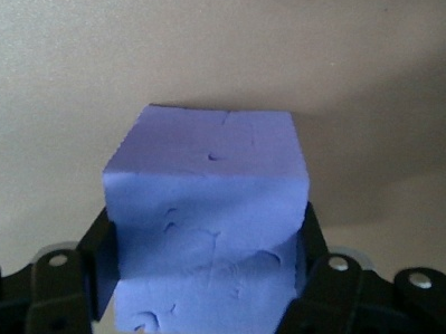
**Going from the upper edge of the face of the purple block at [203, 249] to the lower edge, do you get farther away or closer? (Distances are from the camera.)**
Farther away

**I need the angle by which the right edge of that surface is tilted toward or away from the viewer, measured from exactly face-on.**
4° toward

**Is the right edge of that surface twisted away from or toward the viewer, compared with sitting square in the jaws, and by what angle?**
0°

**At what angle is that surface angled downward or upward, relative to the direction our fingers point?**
10° down

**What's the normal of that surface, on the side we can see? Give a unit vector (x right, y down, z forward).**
(-0.03, 0.46, -0.89)

